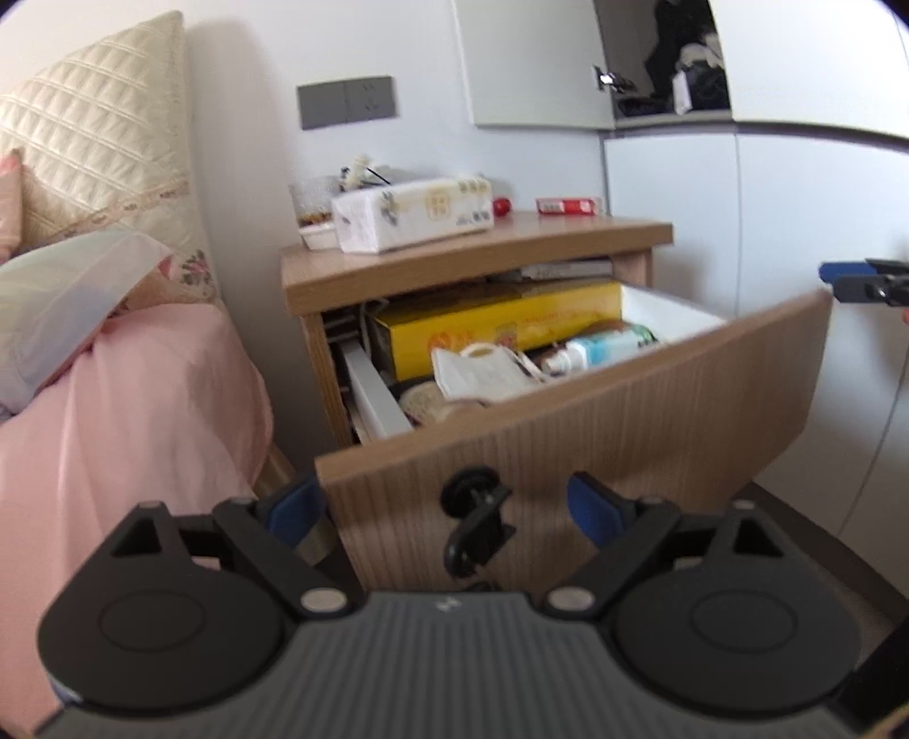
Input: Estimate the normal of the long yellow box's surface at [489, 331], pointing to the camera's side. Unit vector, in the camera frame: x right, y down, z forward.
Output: [0.47, 0.25, -0.85]
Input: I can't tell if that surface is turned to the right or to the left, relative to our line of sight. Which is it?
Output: to the right
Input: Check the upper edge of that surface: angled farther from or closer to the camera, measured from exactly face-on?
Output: closer to the camera
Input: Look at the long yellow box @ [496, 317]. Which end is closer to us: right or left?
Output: the left end
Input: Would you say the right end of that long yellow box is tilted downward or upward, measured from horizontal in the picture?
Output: upward
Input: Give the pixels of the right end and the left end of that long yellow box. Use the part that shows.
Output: [622, 299] and [369, 339]
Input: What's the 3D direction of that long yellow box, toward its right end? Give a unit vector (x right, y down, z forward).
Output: [0.90, -0.19, 0.40]
